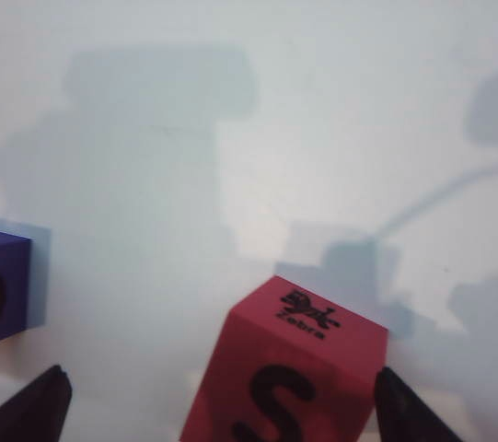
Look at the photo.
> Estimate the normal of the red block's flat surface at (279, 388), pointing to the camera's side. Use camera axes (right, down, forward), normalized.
[-0.33, 0.05, -0.94]
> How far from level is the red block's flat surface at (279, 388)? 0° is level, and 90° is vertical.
2 degrees
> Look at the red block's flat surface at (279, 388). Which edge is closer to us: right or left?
right
